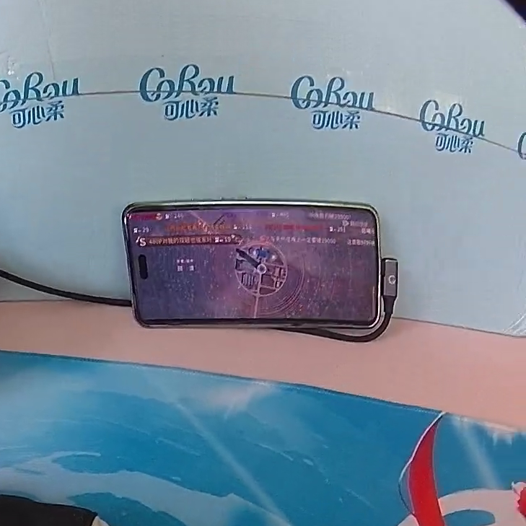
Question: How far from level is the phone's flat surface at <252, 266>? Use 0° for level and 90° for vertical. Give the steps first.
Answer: Normal (right, down, forward): (0.18, 0.15, -0.97)
Up: (0.10, -0.91, -0.41)
Result: 74 degrees

